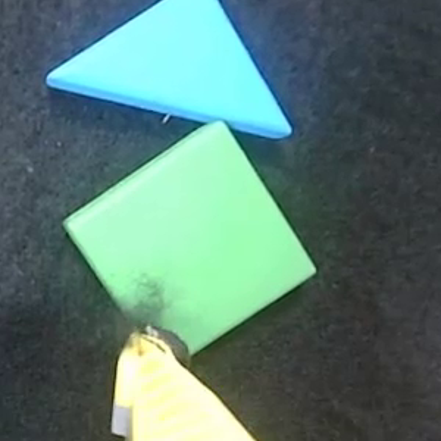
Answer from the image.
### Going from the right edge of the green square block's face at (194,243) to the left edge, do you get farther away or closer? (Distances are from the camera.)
Closer.

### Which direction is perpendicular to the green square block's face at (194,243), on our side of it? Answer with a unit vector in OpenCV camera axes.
x=0.31, y=0.05, z=-0.95

